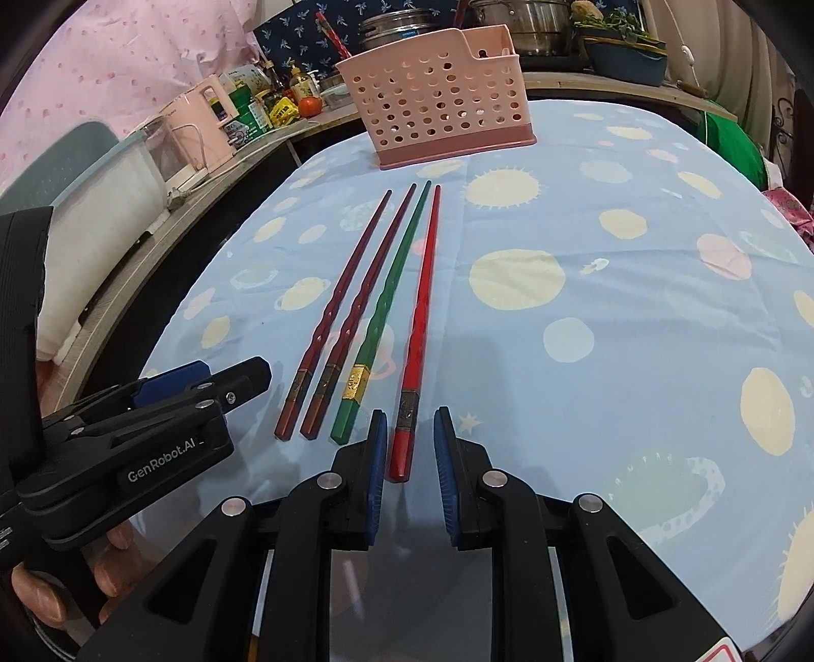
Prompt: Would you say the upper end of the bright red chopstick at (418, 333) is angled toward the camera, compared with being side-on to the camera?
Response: No.

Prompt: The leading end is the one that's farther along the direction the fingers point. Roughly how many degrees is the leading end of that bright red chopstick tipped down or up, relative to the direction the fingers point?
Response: 39 degrees up.

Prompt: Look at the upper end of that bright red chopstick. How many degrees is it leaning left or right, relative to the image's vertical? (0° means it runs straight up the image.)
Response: 8 degrees right.

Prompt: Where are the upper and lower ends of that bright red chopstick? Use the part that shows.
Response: (437, 185) and (398, 482)

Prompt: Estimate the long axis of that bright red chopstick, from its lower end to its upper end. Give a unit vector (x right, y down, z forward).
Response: [0.13, -0.78, 0.62]

